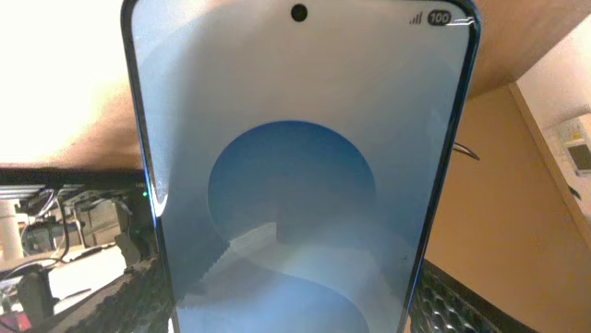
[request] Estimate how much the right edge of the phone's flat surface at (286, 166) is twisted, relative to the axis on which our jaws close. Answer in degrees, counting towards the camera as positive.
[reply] 0
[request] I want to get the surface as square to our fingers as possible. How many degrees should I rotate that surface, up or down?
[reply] Turn it 6 deg down.
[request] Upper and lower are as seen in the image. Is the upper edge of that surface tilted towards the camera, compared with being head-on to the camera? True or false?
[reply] True.
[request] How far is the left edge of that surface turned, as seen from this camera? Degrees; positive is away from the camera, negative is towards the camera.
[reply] 2
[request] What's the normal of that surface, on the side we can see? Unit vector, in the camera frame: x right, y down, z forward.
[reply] x=-0.01, y=0.34, z=-0.94
